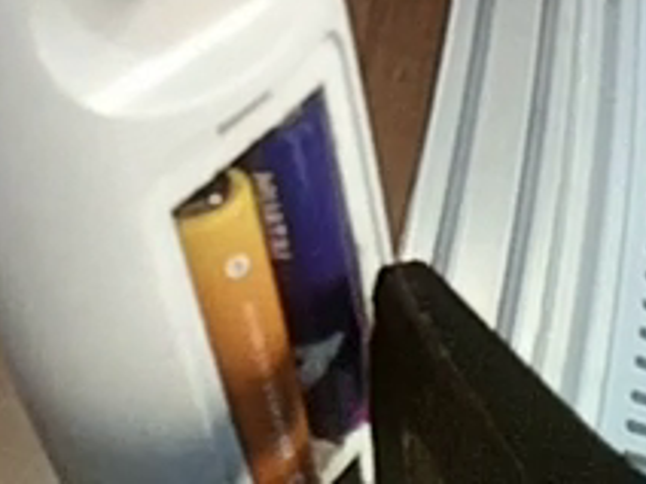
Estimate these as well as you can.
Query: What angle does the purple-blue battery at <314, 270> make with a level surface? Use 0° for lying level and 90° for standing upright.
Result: 40 degrees
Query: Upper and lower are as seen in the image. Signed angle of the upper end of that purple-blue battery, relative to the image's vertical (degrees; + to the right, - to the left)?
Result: -10
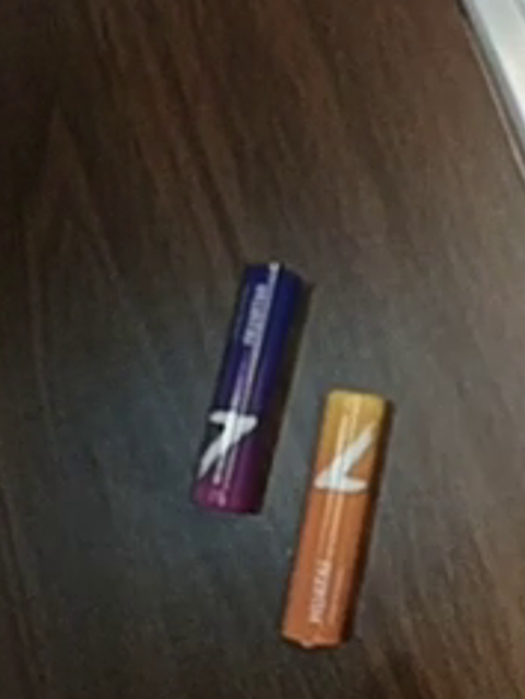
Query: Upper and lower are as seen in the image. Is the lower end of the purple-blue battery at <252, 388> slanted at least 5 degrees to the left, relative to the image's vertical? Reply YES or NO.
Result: YES
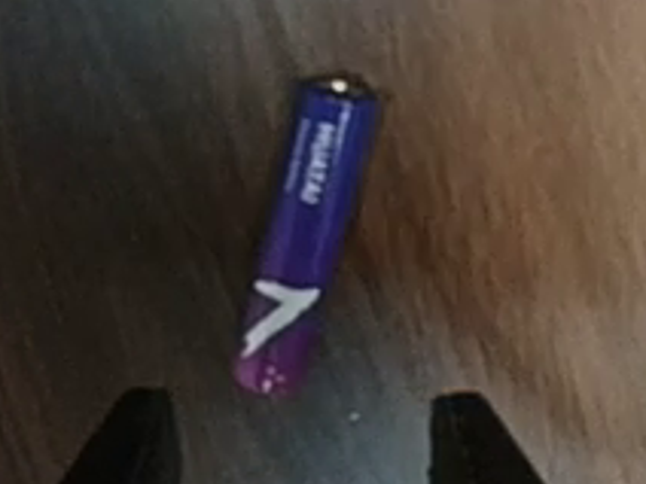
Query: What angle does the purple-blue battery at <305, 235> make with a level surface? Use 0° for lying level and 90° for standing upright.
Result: 2 degrees
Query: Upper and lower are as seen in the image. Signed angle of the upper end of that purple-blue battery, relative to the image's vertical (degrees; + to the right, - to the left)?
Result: 16
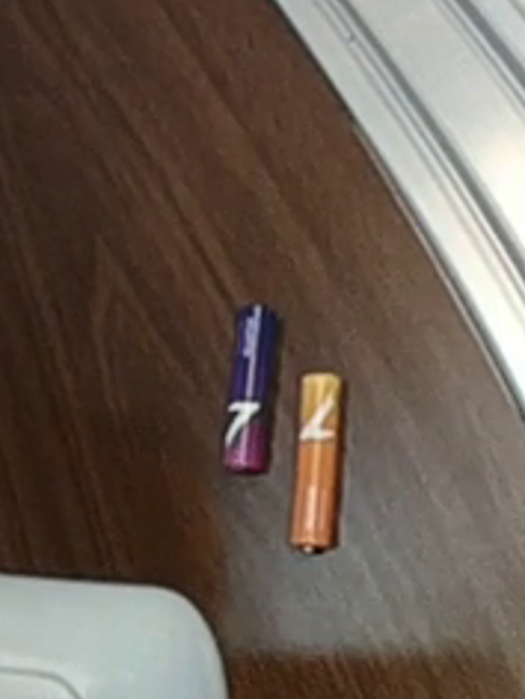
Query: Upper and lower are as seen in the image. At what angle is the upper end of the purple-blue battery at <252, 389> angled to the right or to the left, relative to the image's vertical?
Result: 6 degrees right
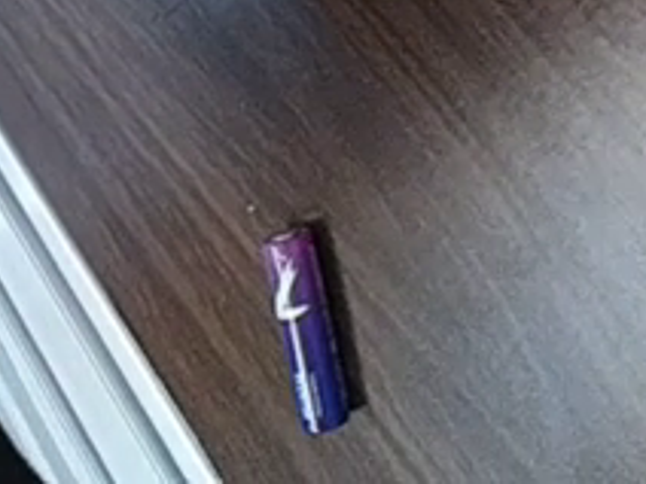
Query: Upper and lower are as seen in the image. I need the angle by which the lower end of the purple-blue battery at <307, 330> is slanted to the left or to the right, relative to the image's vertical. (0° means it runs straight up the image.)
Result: 12 degrees right
